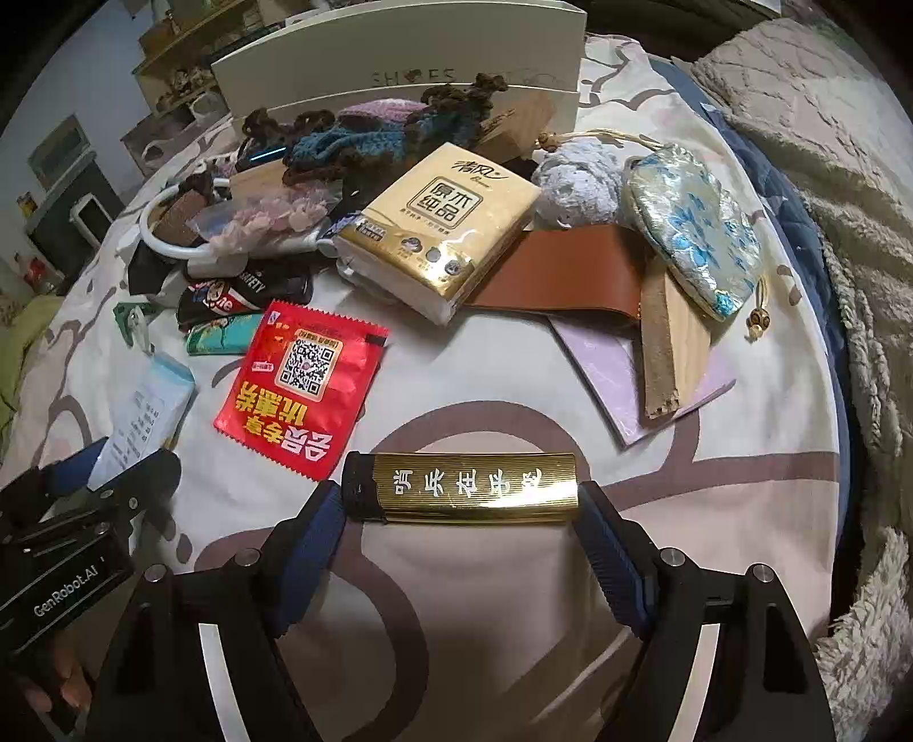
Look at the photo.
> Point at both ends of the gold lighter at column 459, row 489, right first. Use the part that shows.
column 577, row 487 and column 341, row 484
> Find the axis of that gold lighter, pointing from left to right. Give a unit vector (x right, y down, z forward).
[1.00, 0.00, -0.05]
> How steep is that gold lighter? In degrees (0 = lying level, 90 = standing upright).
0°.
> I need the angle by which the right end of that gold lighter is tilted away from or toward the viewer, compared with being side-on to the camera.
3° toward.
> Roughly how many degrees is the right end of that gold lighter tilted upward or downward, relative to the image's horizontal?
1° down.
